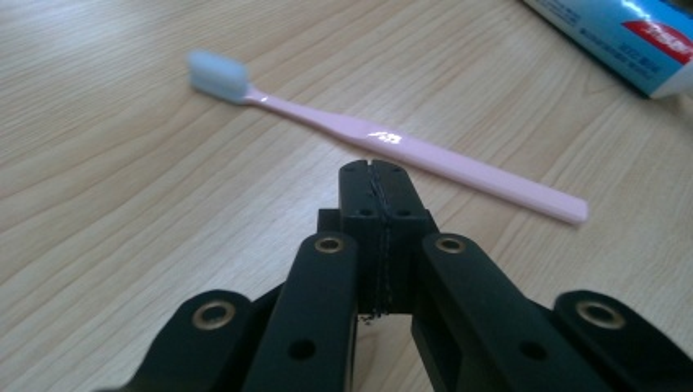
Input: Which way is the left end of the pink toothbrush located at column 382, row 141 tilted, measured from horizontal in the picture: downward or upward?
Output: Upward.
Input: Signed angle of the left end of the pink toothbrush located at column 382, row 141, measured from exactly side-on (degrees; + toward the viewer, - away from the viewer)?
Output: 4
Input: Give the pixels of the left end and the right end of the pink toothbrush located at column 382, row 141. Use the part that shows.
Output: column 185, row 70 and column 588, row 216
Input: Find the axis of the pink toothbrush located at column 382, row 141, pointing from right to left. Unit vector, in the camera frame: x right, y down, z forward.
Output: (-0.94, -0.34, 0.00)
